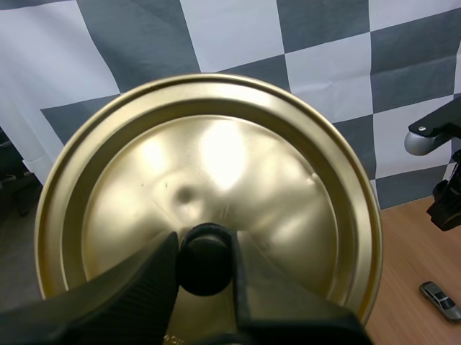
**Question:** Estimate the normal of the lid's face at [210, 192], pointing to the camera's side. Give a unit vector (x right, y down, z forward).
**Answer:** x=-0.05, y=-0.05, z=-1.00

